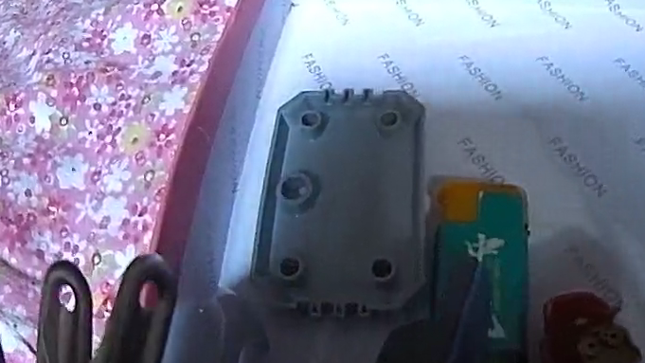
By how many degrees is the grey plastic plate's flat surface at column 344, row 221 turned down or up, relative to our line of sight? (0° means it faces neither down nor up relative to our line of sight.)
28 deg up

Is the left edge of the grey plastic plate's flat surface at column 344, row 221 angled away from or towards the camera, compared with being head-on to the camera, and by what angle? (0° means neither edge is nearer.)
13 deg away

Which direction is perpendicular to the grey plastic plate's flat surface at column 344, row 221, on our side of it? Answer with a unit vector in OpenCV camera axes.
(-0.22, -0.52, -0.83)

